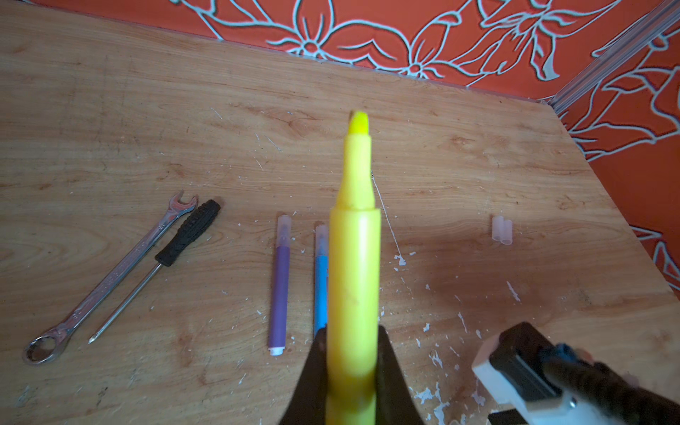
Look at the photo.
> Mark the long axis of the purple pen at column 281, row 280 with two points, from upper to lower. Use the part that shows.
column 285, row 215 and column 276, row 355
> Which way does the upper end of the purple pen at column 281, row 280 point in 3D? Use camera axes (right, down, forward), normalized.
[-0.04, -0.89, 0.45]
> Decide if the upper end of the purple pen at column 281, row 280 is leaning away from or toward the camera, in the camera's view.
away
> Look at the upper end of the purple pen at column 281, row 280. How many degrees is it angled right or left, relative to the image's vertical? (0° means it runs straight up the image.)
right by 4 degrees
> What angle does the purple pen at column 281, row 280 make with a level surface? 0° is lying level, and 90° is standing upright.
0 degrees
